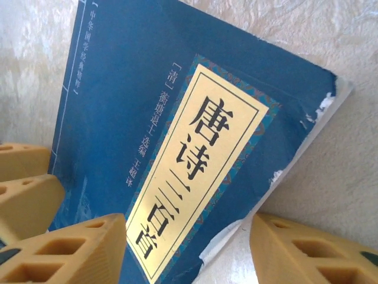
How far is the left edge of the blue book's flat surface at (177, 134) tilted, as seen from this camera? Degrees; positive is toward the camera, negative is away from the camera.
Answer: -42
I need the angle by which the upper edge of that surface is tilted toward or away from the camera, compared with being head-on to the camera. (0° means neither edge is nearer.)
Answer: Toward the camera by 4 deg
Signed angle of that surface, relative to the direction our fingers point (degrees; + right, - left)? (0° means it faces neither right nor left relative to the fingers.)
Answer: -41
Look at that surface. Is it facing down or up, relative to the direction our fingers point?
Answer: Up
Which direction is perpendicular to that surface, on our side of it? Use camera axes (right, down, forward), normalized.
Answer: x=-0.63, y=0.08, z=-0.77
